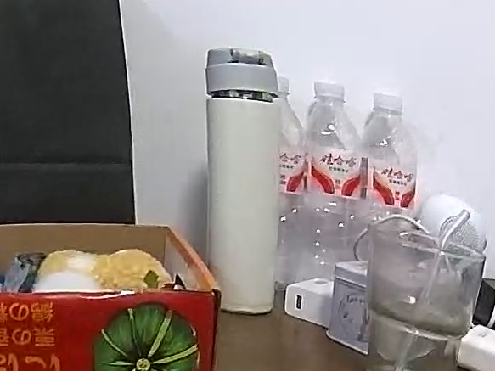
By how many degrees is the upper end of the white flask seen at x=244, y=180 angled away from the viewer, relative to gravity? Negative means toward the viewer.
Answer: 1
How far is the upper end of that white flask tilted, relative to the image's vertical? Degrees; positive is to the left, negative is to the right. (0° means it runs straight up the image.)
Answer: 0
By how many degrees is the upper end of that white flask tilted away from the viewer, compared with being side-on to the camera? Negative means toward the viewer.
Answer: -3
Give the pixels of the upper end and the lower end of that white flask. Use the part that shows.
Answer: x=240, y=48 and x=240, y=314
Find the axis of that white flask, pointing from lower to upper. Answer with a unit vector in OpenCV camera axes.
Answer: [0.05, -1.00, -0.06]
